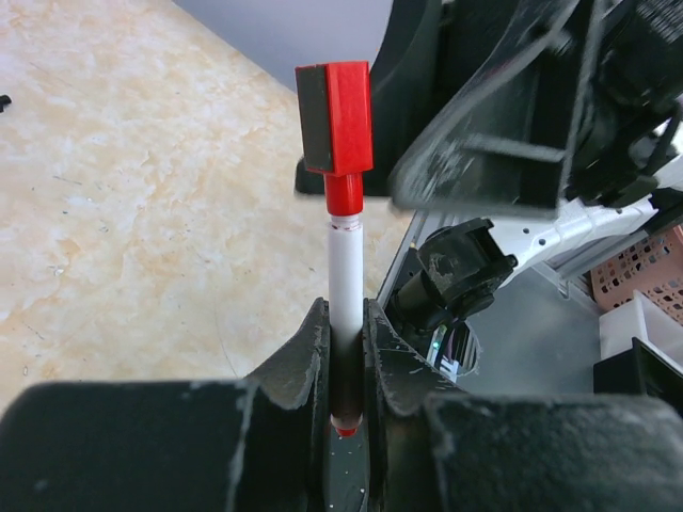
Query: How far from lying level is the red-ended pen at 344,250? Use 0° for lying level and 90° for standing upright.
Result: 51°
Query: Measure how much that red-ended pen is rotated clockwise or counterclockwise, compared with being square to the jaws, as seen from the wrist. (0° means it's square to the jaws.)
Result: CCW by 1°
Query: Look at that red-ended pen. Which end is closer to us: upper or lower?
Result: upper
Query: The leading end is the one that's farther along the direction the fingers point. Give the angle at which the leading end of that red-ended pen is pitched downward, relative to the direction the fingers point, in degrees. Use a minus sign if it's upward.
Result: -66
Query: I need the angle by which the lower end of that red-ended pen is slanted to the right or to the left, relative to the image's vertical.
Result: right by 2°
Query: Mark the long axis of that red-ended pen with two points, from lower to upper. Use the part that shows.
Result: 350,435 and 337,62
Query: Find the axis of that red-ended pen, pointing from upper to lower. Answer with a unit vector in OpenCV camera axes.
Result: [0.03, 0.90, 0.43]
